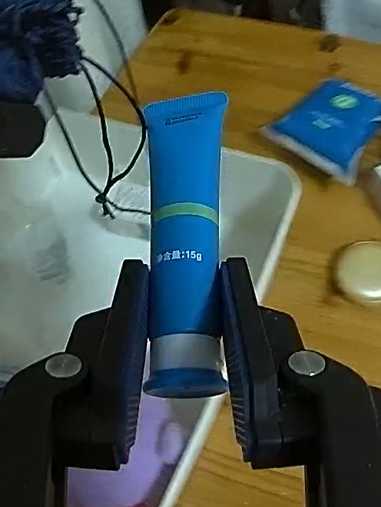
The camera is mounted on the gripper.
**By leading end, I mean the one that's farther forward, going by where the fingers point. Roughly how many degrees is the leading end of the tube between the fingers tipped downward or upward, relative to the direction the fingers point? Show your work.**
Ends: upper (x=181, y=93); lower (x=188, y=398)
Axis, lower to upper (right, down, forward): [-0.03, -0.88, 0.47]
Fingers: [-0.01, -0.46, 0.89]
Result: 35 deg up

